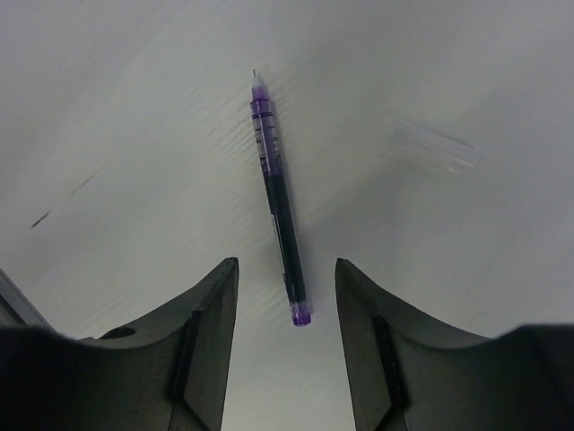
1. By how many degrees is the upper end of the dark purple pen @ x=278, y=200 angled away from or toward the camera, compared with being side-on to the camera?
toward by 7°
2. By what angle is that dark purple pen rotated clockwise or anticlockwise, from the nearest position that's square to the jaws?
anticlockwise by 13°
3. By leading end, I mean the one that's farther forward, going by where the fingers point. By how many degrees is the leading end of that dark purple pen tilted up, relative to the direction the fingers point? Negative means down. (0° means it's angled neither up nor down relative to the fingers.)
50
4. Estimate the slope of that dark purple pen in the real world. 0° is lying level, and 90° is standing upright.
2°
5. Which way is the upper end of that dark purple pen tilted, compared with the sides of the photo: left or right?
left
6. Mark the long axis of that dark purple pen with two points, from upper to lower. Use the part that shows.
x=253, y=70 and x=303, y=325
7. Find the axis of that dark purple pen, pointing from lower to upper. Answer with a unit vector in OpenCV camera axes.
[-0.19, -0.97, -0.15]
